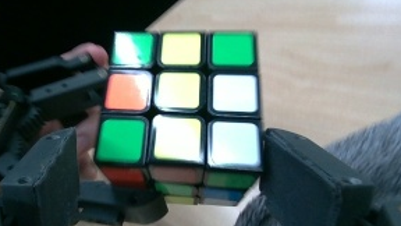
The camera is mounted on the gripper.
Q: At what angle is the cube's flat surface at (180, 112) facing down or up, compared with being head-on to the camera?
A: 27 deg up.
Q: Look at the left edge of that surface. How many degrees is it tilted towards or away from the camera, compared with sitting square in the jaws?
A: 6 deg away from the camera.
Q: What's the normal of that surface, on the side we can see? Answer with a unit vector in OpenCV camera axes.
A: x=0.06, y=-0.45, z=-0.89
